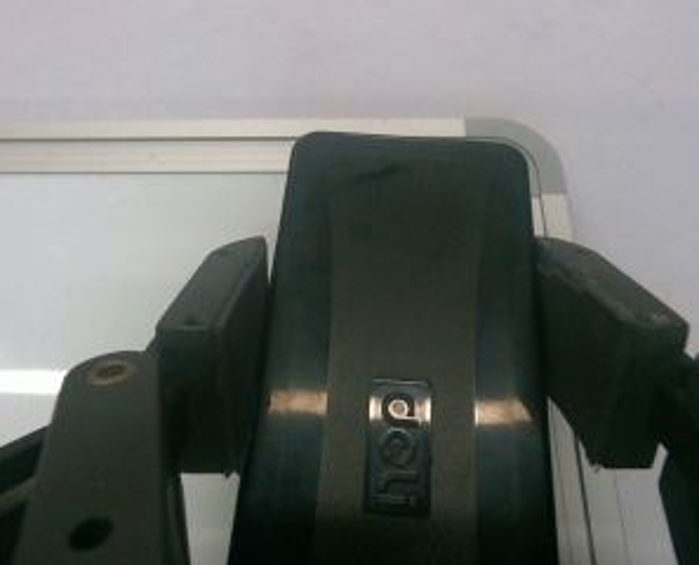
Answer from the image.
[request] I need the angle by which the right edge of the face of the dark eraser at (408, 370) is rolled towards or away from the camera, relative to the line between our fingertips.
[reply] Towards by 1°
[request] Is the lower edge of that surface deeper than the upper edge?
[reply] No
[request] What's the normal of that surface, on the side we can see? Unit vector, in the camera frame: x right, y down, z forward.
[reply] [-0.03, -0.44, -0.90]
